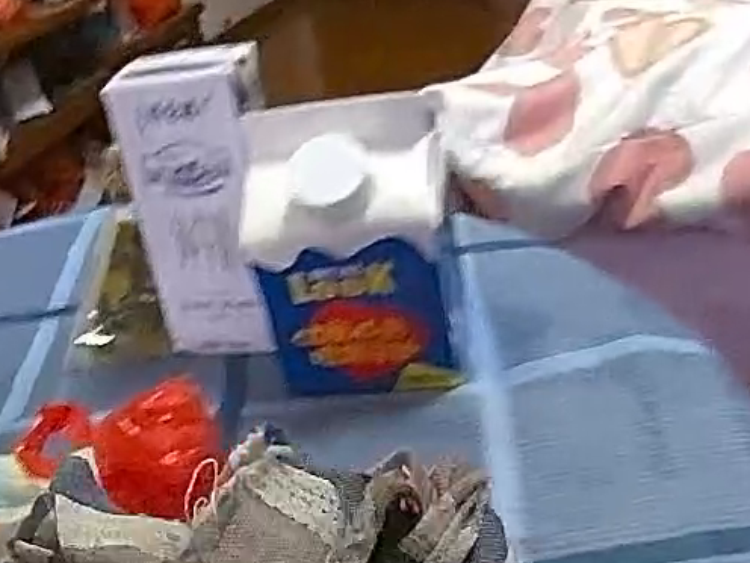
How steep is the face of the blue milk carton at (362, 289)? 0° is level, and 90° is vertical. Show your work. Normal (right, down, forward): x=-0.07, y=0.56, z=-0.82
Up: x=-0.13, y=-0.88, z=-0.46
Result: 84 degrees
